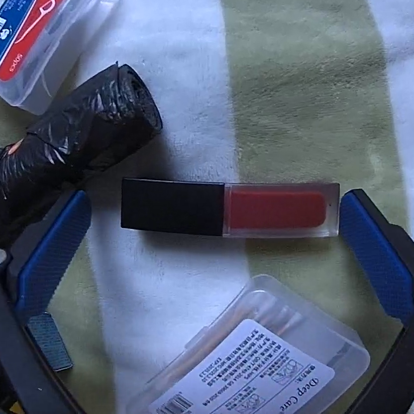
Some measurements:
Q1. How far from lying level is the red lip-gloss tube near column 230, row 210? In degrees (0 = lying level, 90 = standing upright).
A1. 1 degree.

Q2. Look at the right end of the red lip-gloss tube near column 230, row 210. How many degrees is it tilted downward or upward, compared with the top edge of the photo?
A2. 3 degrees down.

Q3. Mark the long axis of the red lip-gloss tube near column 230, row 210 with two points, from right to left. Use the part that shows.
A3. column 339, row 212 and column 120, row 199

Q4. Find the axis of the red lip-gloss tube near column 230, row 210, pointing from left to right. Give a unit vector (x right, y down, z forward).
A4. (0.99, 0.08, -0.11)

